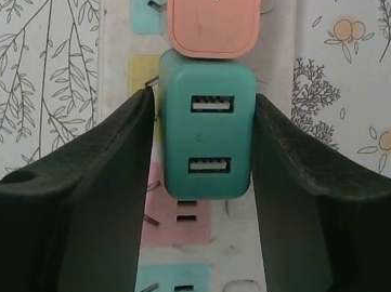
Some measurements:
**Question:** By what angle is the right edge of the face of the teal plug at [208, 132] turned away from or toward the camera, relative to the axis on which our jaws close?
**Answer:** Away from the camera by 8 degrees.

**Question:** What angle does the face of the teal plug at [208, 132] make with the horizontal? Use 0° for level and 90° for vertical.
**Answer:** 2 degrees.

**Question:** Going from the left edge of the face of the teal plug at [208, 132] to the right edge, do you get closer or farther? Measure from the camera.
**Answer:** Farther.

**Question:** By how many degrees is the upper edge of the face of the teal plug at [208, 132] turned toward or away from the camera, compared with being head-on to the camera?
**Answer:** Toward the camera by 17 degrees.

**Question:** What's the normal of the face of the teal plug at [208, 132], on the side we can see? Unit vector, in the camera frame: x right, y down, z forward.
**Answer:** (0.12, 0.31, -0.94)

